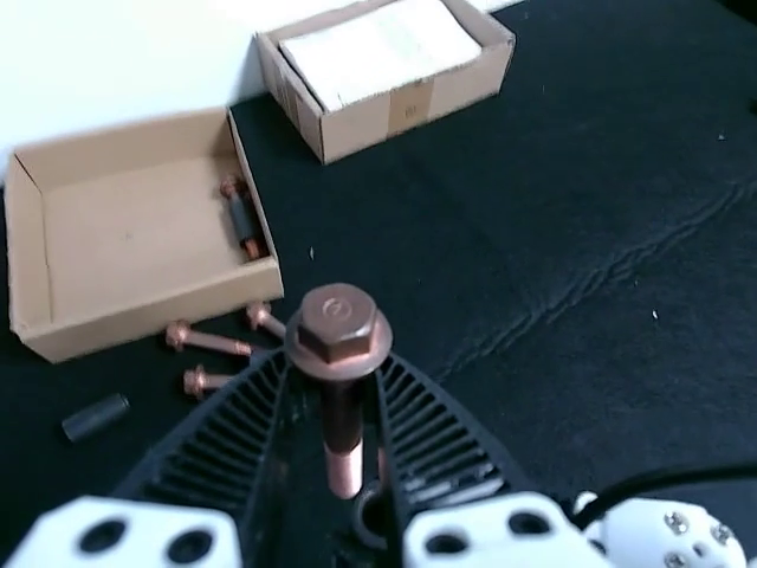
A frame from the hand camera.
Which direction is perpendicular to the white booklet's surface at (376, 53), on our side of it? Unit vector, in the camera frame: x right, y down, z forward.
x=0.04, y=-0.53, z=-0.85
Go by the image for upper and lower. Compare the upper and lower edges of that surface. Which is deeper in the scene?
the upper edge
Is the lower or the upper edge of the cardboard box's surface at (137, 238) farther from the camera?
the upper edge
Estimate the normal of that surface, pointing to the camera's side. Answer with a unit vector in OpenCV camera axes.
x=0.04, y=-0.49, z=-0.87
